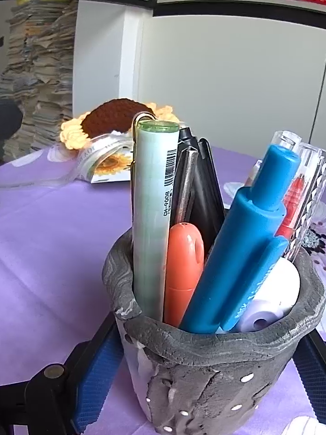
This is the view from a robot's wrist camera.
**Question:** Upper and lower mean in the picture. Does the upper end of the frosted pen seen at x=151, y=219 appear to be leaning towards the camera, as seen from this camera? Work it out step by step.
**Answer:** Ends: upper x=159, y=120; lower x=148, y=320
Axis, lower to upper (right, down, forward): x=0.07, y=-0.87, z=-0.48
Result: yes

